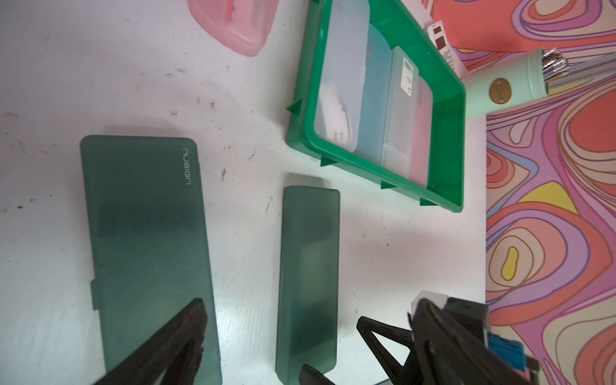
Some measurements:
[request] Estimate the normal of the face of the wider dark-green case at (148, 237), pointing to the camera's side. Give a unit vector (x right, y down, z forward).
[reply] x=0.59, y=-0.03, z=-0.81
